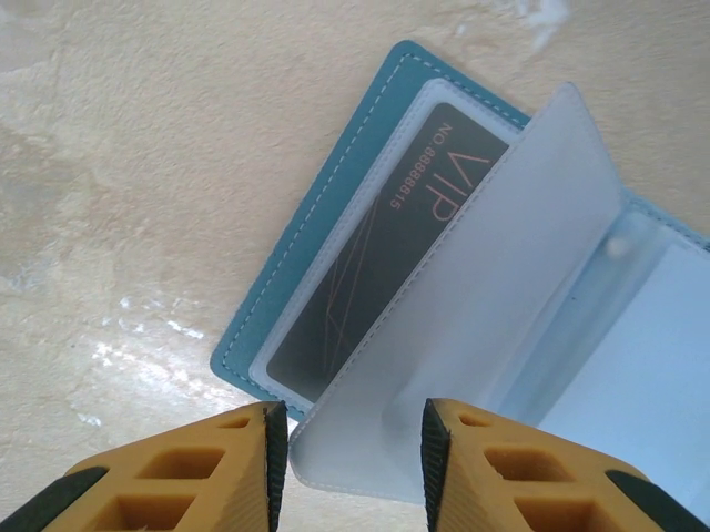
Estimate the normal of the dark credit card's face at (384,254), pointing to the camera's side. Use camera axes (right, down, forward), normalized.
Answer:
[-0.19, -0.01, -0.98]
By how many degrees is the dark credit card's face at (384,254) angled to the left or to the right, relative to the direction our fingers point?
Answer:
12° to the left.
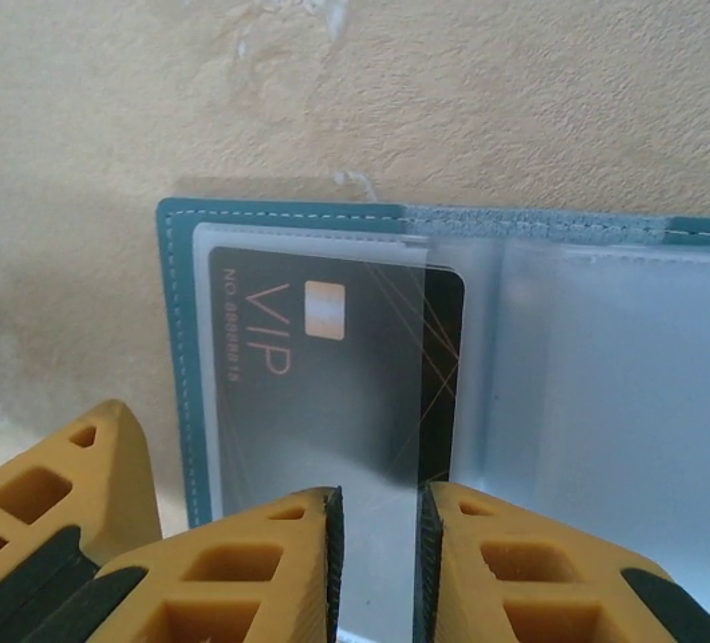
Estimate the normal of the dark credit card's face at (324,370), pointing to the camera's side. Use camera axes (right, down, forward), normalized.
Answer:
[-0.41, 0.25, -0.88]
